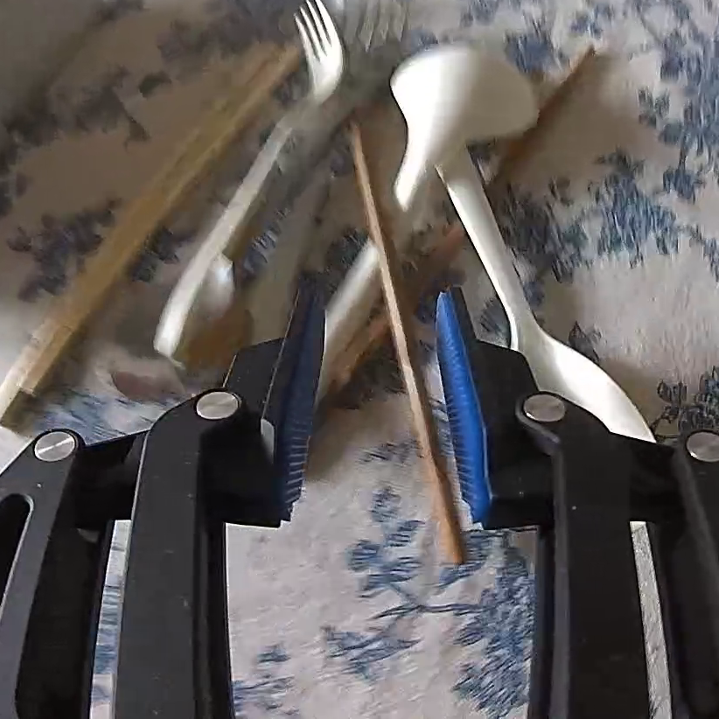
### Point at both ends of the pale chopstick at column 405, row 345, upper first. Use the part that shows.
column 352, row 122 and column 459, row 563

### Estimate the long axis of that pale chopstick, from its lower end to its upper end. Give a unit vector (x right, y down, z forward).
x=-0.19, y=-0.95, z=0.27

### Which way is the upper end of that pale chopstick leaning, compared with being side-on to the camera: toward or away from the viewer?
Away from the viewer

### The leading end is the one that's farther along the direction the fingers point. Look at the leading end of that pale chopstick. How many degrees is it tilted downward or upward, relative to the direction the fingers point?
40 degrees upward

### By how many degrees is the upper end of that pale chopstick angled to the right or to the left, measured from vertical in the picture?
14 degrees to the left

